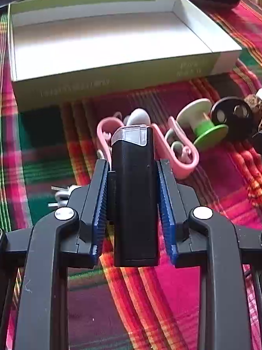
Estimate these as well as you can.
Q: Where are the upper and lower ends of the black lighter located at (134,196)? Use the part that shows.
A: (133,125) and (135,266)
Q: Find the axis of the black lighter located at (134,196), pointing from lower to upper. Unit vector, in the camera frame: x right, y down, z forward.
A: (-0.01, -0.98, 0.21)
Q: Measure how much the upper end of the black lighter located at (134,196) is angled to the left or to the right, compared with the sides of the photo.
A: 1° left
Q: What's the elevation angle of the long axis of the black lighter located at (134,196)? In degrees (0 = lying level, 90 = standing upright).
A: 13°
